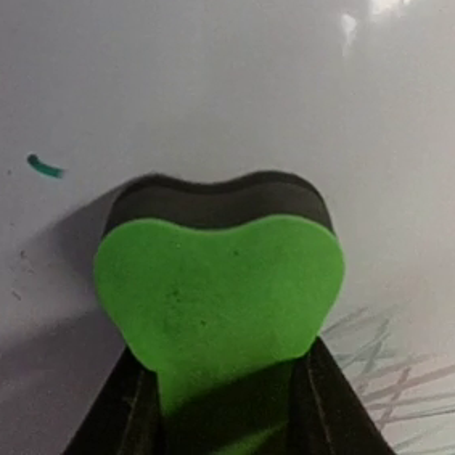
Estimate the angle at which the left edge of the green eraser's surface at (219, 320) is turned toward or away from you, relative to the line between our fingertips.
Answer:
1° away.
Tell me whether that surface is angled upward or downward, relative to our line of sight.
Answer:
Down.
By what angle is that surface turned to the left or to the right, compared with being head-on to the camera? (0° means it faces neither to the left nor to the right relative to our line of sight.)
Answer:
2° left.
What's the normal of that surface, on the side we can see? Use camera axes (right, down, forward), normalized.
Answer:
(-0.01, 0.32, -0.95)
